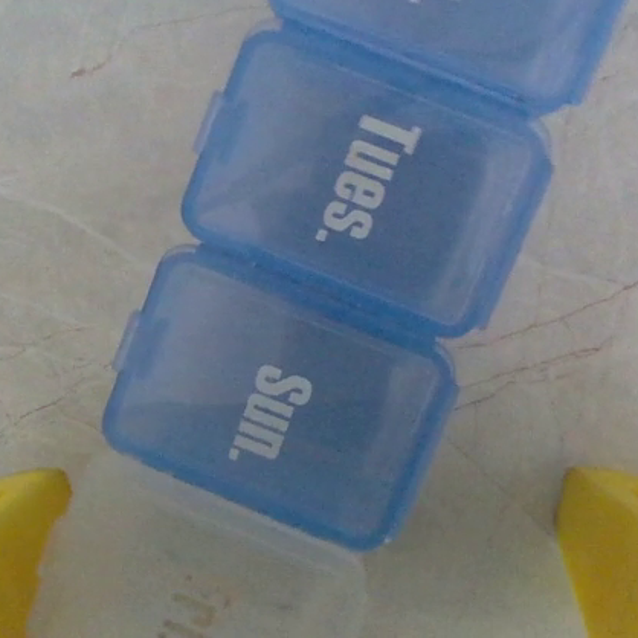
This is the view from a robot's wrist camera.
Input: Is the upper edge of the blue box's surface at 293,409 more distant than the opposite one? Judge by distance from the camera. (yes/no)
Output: No.
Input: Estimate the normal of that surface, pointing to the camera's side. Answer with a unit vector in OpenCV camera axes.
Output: [0.08, 0.11, -0.99]
